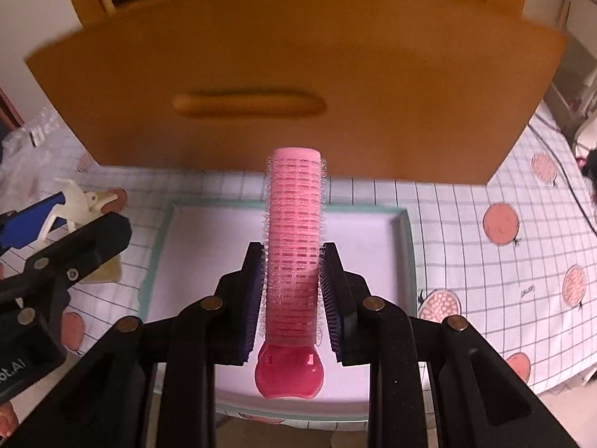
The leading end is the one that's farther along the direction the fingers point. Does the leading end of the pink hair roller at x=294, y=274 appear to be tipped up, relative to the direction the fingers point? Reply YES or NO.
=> YES
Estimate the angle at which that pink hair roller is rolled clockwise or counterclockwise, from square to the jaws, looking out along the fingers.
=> 2 degrees clockwise
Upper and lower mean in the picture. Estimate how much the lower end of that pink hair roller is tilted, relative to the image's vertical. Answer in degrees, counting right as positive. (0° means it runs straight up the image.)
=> -2
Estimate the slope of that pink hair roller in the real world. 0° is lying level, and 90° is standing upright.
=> 23 degrees
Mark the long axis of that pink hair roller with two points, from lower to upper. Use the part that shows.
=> x=289, y=399 and x=298, y=147
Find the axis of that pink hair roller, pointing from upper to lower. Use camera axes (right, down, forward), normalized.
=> [-0.03, 1.00, -0.04]
